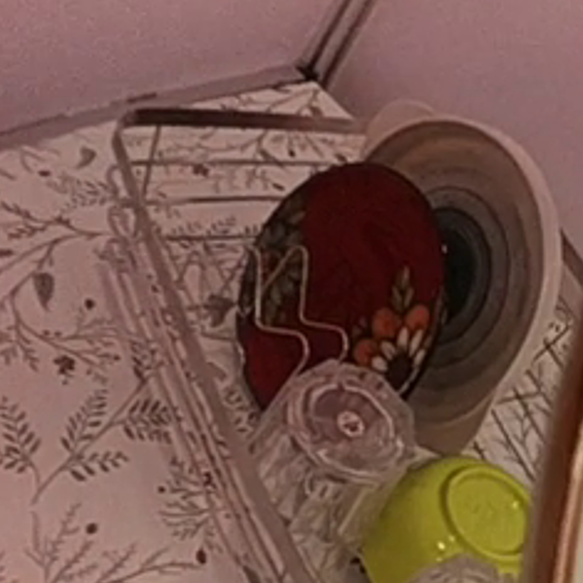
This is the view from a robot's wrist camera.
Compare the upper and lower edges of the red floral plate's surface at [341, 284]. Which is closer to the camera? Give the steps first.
Normal (right, down, forward): [-0.59, -0.15, -0.79]
Result: the lower edge
